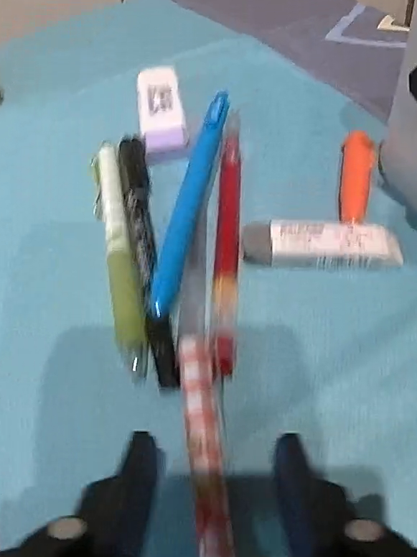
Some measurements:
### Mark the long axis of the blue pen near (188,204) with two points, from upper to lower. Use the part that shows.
(225,91) and (155,319)

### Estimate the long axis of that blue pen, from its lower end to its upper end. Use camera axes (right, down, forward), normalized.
[0.19, -0.83, 0.51]

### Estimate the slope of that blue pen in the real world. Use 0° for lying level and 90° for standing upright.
3 degrees

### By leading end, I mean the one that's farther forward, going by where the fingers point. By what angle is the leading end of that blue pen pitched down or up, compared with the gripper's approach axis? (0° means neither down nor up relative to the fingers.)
up by 50 degrees

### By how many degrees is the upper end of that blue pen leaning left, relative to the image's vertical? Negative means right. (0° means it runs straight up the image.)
-17

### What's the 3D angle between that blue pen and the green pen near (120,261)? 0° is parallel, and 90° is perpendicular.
25 degrees

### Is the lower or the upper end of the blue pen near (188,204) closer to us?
the lower end

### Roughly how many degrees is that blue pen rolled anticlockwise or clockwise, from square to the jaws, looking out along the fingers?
clockwise by 13 degrees

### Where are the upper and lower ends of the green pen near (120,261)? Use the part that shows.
(105,143) and (138,379)

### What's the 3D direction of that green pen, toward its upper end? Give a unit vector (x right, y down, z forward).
[-0.22, -0.79, 0.57]

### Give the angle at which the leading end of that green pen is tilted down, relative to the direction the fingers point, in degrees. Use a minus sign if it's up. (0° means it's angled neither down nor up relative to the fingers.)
-46

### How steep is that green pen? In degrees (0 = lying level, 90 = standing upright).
1 degree

